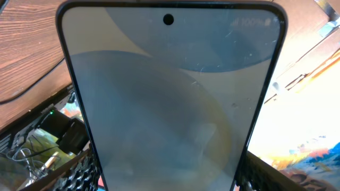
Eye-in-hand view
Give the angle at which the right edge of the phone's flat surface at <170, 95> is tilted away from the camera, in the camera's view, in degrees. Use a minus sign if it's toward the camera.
-3
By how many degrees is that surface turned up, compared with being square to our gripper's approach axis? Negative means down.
-1
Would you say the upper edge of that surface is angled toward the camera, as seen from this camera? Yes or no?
Yes.
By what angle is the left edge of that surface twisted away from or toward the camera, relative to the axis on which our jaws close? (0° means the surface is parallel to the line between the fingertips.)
2° away from the camera.
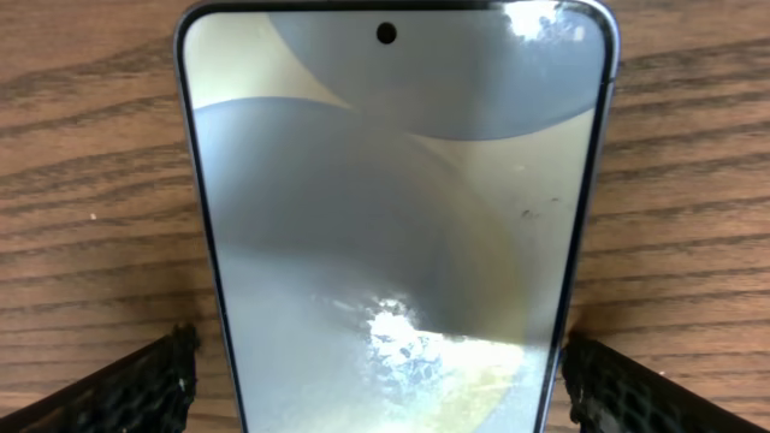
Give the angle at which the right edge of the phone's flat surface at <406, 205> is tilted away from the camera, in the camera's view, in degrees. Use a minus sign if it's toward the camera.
0
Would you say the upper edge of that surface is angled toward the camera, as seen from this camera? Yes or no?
Yes.
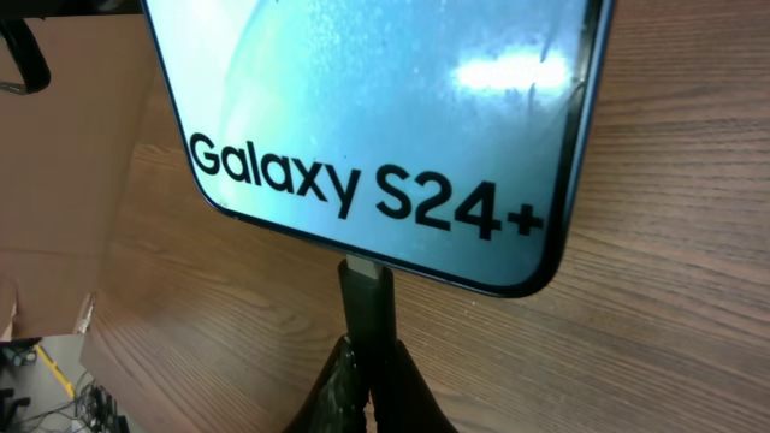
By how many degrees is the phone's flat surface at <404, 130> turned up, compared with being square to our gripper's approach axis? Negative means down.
-2
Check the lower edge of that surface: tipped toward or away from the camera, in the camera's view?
Away from the camera.
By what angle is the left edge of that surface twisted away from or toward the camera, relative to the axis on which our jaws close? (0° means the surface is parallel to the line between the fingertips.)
25° away from the camera.
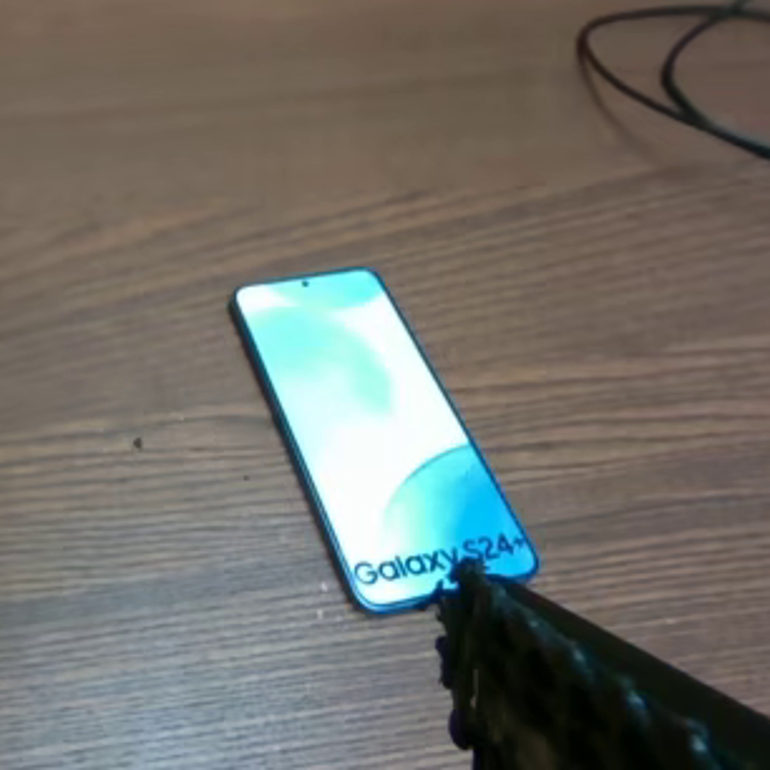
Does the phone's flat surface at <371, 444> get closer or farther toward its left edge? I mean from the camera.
Closer.
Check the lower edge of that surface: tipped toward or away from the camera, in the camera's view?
Toward the camera.
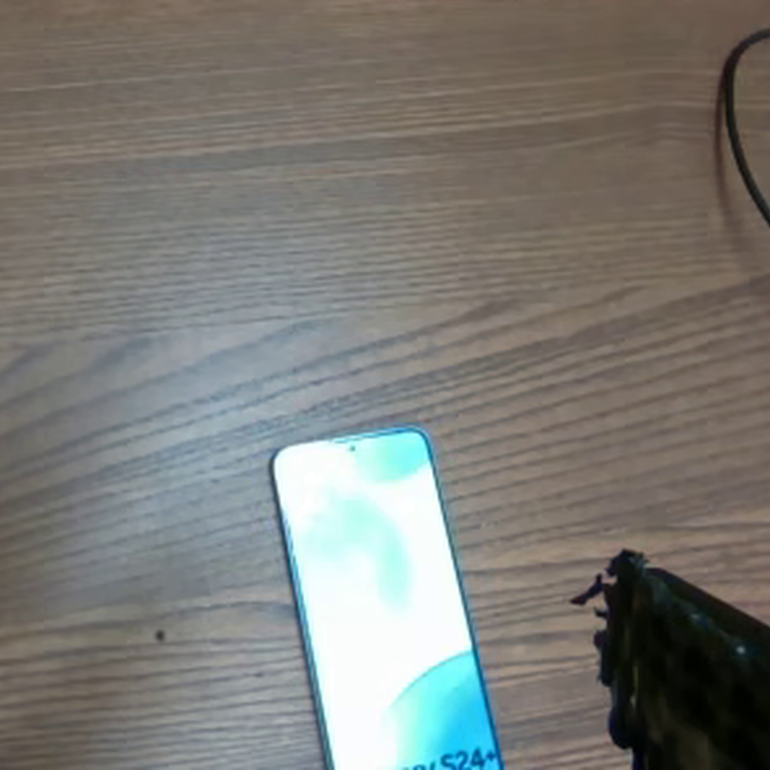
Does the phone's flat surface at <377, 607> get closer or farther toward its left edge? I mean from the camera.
Closer.
